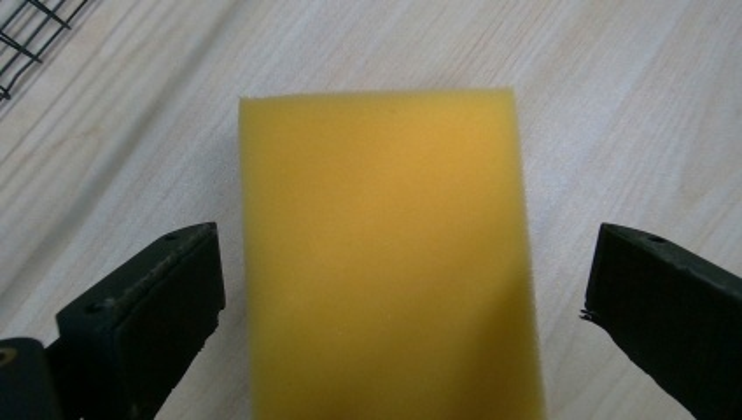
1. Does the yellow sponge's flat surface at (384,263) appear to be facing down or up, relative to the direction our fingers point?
up
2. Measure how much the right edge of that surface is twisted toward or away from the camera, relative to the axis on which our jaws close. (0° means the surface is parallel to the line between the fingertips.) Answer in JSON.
{"direction": "away", "degrees": 4}
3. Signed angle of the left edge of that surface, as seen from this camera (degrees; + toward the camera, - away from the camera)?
6
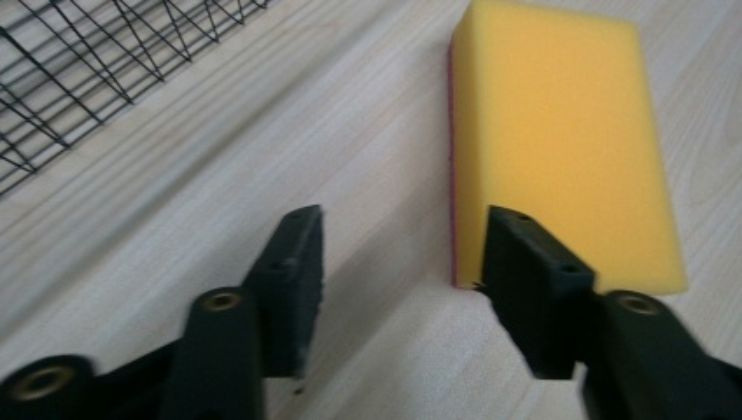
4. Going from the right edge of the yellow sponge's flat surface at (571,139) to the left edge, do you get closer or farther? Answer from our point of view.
closer
